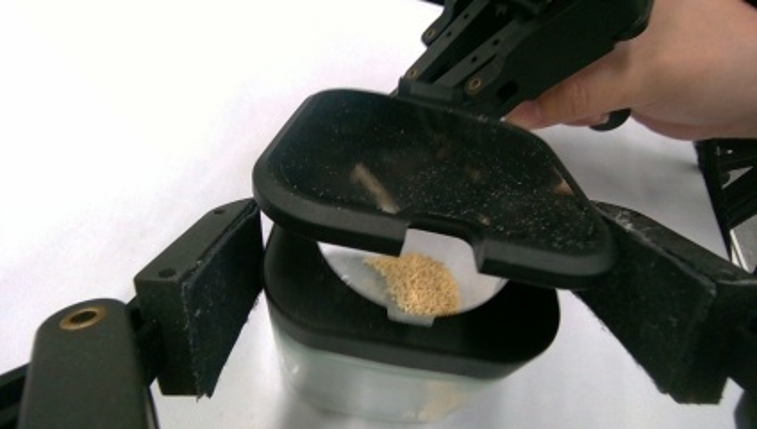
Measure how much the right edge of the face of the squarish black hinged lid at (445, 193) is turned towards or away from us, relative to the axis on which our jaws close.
9 degrees away
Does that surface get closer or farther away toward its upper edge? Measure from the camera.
farther away
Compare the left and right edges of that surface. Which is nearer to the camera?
left
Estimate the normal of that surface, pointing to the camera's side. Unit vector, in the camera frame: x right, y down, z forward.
(0.16, -0.72, -0.67)
